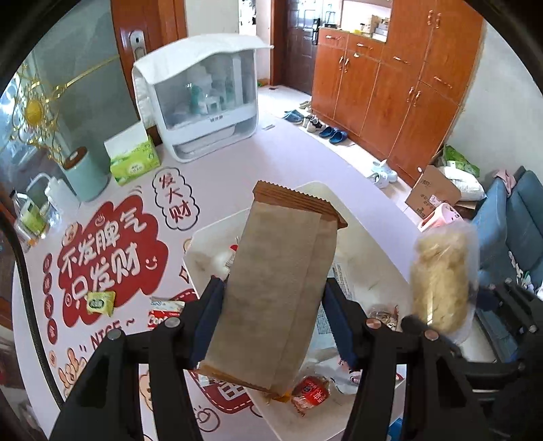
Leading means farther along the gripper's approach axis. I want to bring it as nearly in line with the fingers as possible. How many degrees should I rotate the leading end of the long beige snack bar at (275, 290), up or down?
Turn it down by 61°
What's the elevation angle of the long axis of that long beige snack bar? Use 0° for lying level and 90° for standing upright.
18°
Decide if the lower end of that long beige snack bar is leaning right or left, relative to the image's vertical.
Left
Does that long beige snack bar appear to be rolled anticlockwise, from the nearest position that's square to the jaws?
No
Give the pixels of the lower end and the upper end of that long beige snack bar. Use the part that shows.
(248, 388) and (299, 190)
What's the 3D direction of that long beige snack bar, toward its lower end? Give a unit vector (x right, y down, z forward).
[-0.24, 0.93, -0.27]
